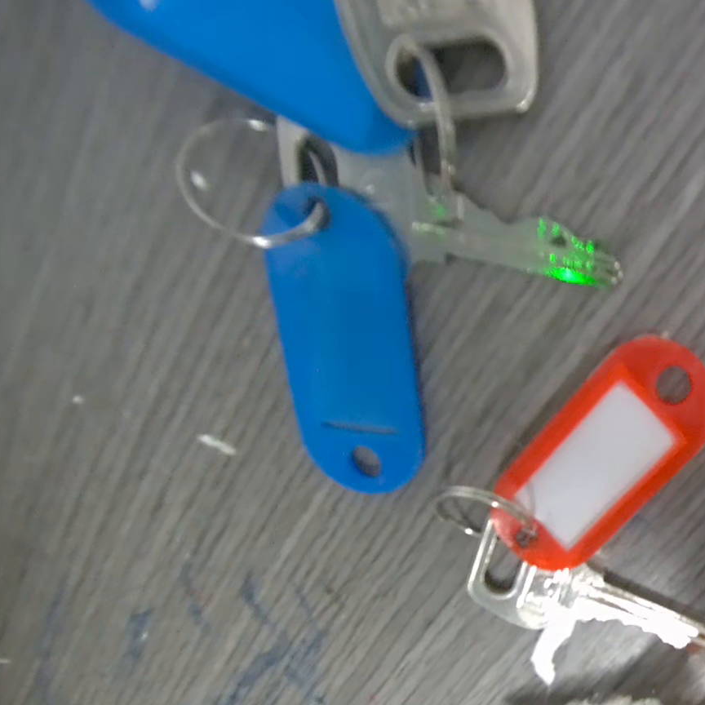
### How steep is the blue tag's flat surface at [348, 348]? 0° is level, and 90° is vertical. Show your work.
Normal (right, down, forward): (-0.52, 0.24, -0.82)
Up: (-0.53, 0.22, -0.82)
Result: 2°.

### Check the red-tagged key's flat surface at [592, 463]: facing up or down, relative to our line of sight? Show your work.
Normal (right, down, forward): (-0.51, 0.17, -0.84)
Result: Down.

